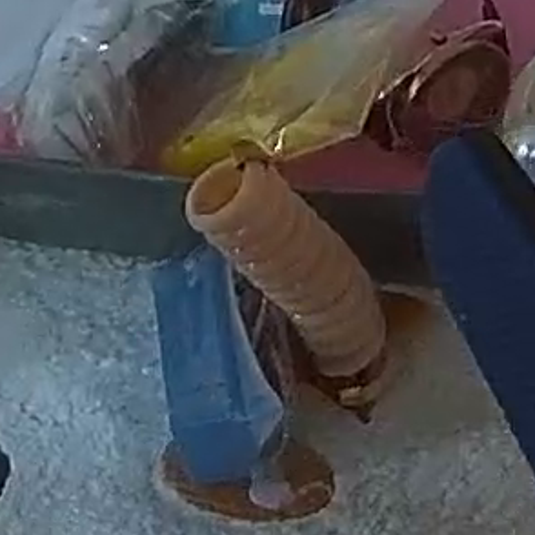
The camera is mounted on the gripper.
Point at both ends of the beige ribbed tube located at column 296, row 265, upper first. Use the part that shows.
column 211, row 165 and column 381, row 364
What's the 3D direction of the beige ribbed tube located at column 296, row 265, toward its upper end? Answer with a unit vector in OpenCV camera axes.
x=-0.47, y=-0.54, z=-0.70
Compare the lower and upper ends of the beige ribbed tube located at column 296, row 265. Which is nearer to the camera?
The upper end.
